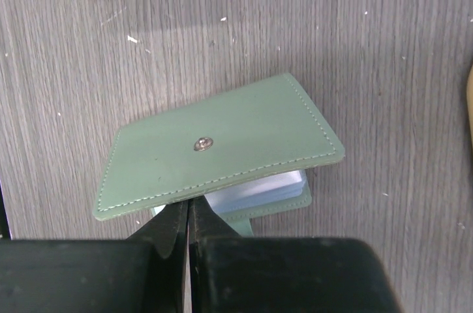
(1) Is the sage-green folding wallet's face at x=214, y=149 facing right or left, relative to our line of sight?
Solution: left
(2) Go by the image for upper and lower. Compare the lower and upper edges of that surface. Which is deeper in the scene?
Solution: the upper edge
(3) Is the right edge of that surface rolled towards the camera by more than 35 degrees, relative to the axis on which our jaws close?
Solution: no
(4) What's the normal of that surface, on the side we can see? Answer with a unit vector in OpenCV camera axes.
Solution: (-0.21, -0.75, -0.62)
